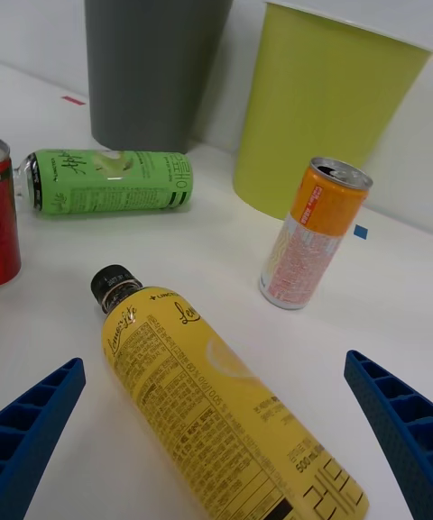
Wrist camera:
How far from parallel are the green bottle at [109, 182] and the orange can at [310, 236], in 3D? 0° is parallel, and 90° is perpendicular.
89°
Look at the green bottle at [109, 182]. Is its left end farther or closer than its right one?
closer
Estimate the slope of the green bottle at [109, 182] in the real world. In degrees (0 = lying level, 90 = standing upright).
0°
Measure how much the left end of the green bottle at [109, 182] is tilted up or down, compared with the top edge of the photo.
down by 1°
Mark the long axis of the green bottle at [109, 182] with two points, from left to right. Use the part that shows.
[16, 183] and [192, 181]
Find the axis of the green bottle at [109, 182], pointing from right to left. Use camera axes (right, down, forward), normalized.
(-0.84, 0.12, -0.52)
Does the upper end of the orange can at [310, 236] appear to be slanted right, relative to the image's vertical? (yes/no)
yes
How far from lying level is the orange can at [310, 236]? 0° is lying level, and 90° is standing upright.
88°
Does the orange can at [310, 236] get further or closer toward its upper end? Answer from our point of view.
closer
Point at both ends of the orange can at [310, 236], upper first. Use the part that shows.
[343, 162] and [279, 306]
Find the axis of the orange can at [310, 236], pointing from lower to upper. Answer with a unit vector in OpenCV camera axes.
(0.22, -0.79, -0.58)
